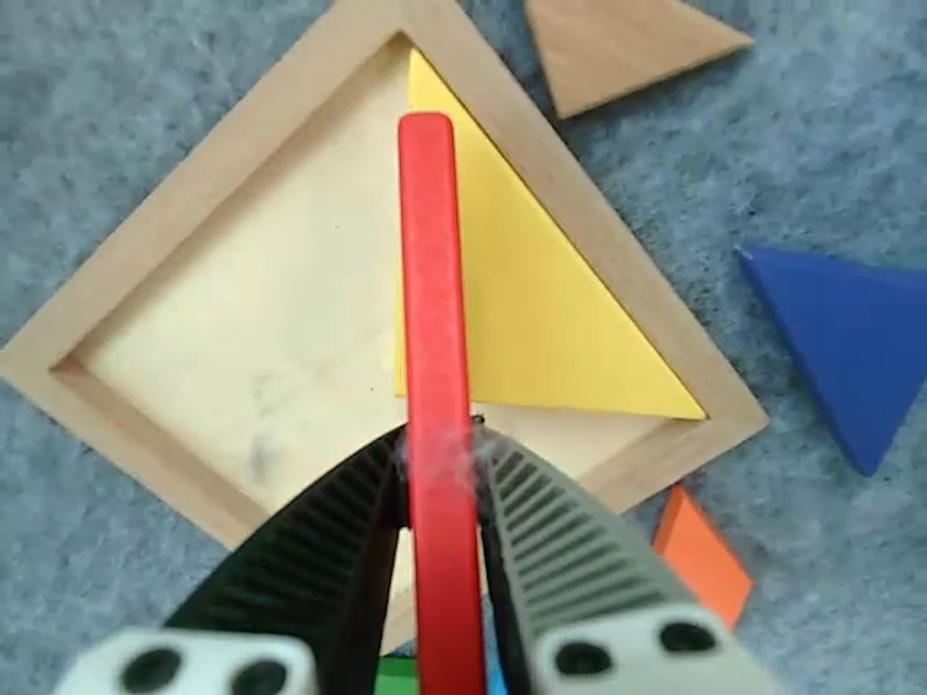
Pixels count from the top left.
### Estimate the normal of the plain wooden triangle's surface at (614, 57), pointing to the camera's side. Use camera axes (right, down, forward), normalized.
(-0.02, 0.44, -0.90)

